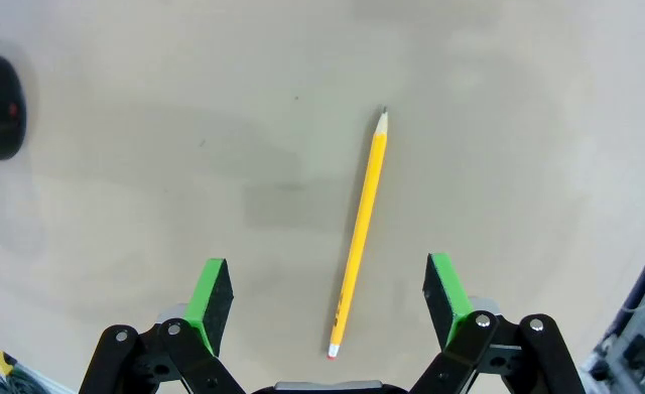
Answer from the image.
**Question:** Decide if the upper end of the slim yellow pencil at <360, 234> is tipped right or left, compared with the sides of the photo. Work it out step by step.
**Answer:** Ends: upper <385, 108>; lower <330, 358>
Result: Right

